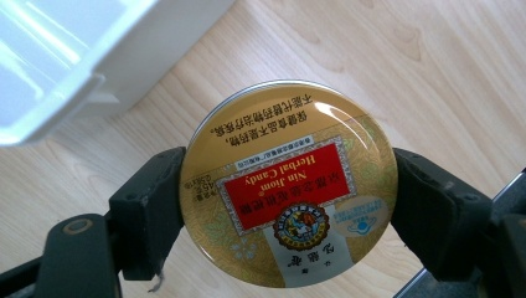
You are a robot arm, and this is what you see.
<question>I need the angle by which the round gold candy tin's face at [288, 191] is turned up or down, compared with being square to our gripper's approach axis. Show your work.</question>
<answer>Normal (right, down, forward): [0.05, 0.25, -0.97]
Fingers: [-0.01, -0.30, 0.96]
Result: up by 3°</answer>
